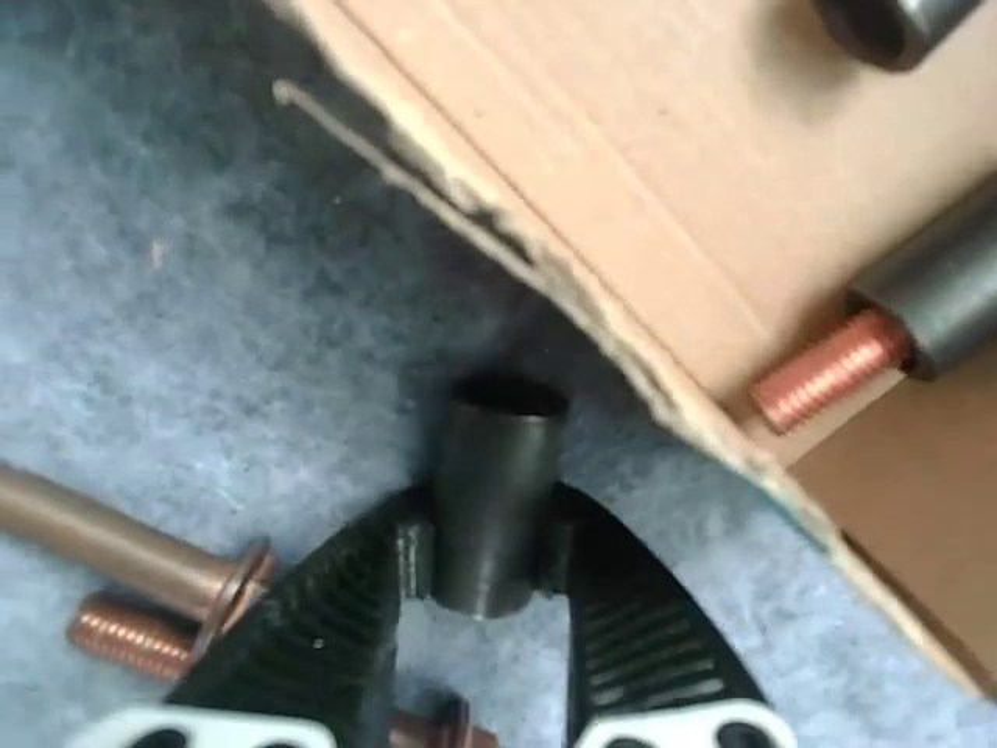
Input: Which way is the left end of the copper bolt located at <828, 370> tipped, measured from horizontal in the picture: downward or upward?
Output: down
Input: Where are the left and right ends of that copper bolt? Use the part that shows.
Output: <761, 414> and <900, 324>
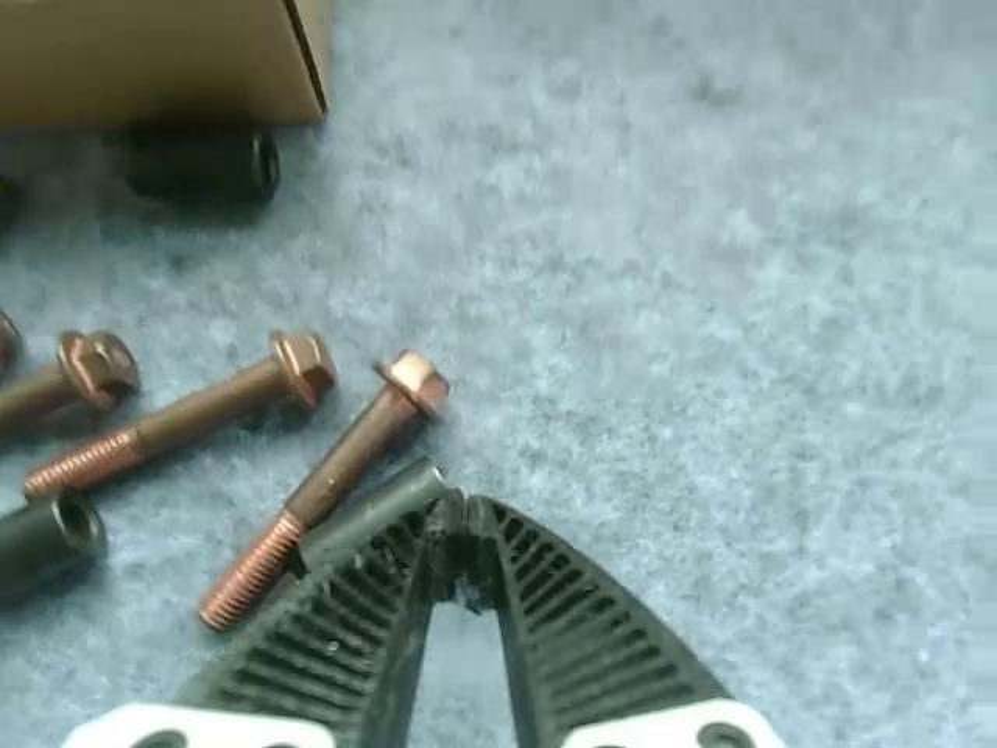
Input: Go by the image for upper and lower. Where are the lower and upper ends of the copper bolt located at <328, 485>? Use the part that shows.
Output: <206, 623> and <433, 365>
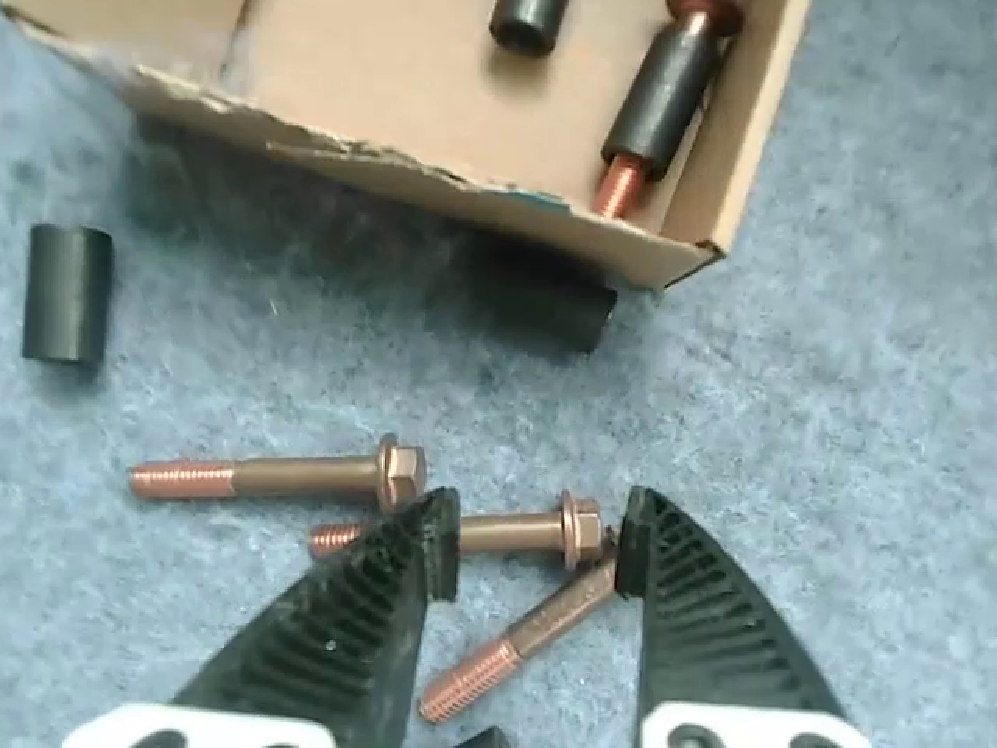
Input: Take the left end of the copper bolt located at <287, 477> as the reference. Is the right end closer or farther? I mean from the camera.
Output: closer
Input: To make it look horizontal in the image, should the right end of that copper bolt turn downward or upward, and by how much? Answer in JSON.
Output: {"turn": "down", "degrees": 2}
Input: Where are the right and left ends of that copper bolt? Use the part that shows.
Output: <426, 471> and <129, 483>
